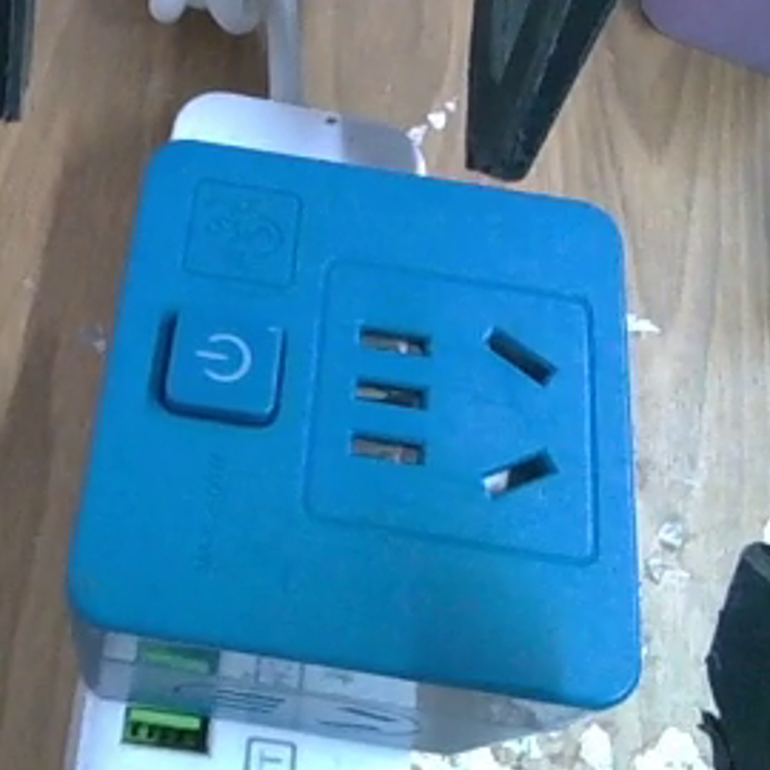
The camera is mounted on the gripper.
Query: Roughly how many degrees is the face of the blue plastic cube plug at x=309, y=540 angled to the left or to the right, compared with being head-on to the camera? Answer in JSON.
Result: {"direction": "right", "degrees": 10}
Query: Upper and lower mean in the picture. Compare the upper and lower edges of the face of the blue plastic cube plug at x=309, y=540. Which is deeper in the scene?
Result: The upper edge
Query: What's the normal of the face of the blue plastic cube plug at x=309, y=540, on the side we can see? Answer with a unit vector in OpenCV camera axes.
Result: [0.22, -0.36, -0.91]
